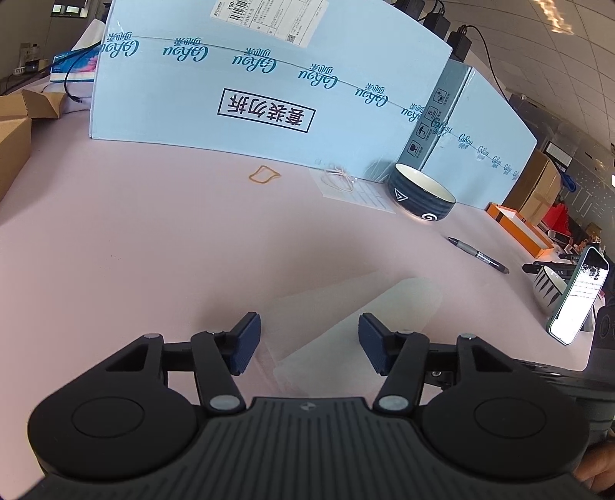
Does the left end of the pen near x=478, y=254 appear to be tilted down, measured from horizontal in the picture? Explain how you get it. Ends: left x=446, y=237; right x=509, y=272
Result: No.
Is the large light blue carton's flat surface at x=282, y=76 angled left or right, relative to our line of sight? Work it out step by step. Normal (right, down, forward): x=0.30, y=0.66, z=-0.69
Result: Right.
